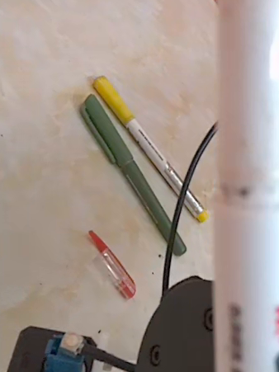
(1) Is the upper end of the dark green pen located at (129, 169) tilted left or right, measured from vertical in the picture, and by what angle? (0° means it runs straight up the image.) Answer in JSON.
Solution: {"direction": "left", "degrees": 33}
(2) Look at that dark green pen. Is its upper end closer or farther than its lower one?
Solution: Farther
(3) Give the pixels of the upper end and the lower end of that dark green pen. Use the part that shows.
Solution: (83, 98) and (173, 236)
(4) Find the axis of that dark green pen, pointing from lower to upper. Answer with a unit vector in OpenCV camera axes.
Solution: (-0.55, -0.82, 0.14)
